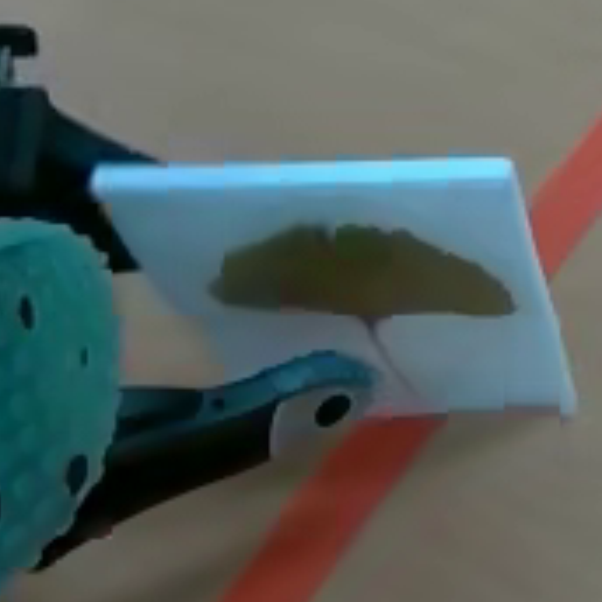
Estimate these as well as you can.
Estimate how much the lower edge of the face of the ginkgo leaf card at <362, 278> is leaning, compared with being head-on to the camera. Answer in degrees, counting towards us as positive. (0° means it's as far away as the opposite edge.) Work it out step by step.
Normal (right, down, forward): (-0.15, 0.84, -0.52)
Result: -57
